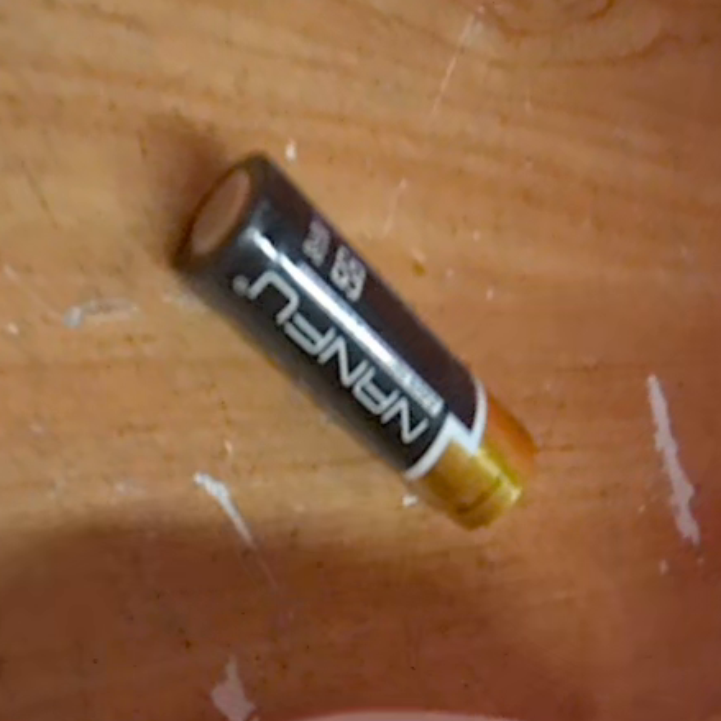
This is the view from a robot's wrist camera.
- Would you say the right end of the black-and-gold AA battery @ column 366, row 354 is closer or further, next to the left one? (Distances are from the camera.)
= Further
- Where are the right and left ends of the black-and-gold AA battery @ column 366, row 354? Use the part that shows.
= column 514, row 502 and column 207, row 196
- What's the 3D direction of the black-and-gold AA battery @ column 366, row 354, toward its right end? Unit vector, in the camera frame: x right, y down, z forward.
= (0.67, 0.58, 0.46)
